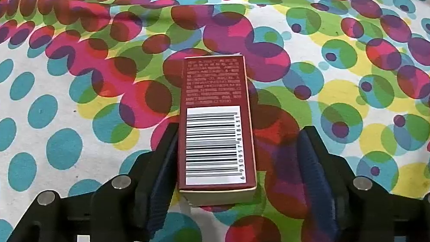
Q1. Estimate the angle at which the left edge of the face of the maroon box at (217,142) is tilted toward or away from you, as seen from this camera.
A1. 0°

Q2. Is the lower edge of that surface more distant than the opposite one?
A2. No

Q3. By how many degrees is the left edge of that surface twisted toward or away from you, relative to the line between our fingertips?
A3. 4° toward me

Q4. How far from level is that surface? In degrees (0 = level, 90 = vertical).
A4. 2°

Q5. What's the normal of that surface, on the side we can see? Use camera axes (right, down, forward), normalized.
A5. (-0.01, -0.38, -0.93)

